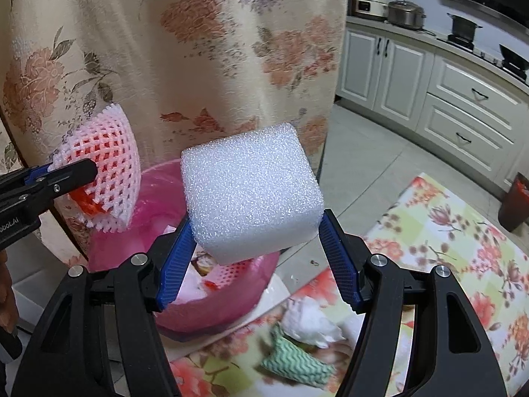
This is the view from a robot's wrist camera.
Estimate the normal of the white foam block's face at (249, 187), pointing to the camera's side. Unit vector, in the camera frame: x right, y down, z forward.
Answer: (-0.10, -0.44, -0.89)
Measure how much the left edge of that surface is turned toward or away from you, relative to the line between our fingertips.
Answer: 7 deg away from me
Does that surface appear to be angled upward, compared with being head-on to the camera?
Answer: yes
